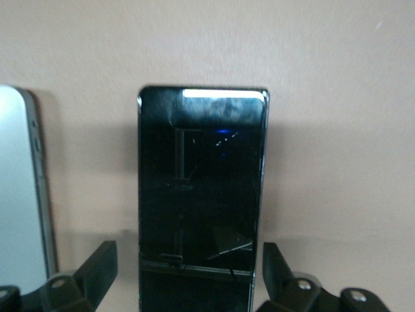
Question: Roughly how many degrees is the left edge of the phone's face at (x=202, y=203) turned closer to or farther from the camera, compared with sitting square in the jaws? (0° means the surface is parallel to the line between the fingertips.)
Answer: Farther from the camera by 5 degrees

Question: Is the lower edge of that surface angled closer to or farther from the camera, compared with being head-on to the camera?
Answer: Farther from the camera

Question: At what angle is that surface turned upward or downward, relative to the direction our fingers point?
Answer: Downward by 2 degrees

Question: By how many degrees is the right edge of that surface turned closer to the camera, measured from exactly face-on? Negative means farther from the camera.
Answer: 6

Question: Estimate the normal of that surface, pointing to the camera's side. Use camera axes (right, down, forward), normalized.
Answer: (-0.09, 0.15, -0.98)

